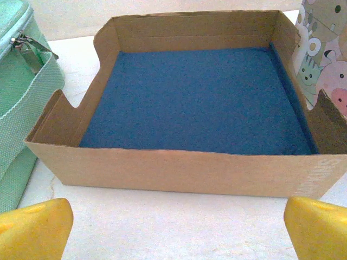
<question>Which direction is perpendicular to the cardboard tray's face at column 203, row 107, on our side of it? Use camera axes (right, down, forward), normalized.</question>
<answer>x=-0.09, y=-0.64, z=-0.76</answer>
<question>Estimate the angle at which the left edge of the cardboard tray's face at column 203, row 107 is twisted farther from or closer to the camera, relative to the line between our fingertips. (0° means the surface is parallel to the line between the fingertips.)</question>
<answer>Farther by 4 degrees.</answer>
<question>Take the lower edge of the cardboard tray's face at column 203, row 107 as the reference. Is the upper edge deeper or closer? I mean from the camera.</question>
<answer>Deeper.</answer>
